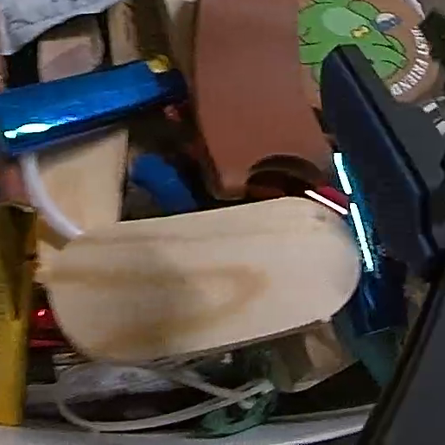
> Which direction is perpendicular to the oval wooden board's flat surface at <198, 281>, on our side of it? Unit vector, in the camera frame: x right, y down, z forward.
(0.23, -0.33, -0.91)
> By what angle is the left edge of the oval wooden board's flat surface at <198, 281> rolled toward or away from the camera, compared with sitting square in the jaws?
Toward by 7 degrees
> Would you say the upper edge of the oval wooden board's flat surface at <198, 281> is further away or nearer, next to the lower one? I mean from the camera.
Further away
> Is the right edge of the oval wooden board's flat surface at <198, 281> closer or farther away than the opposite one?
Farther away
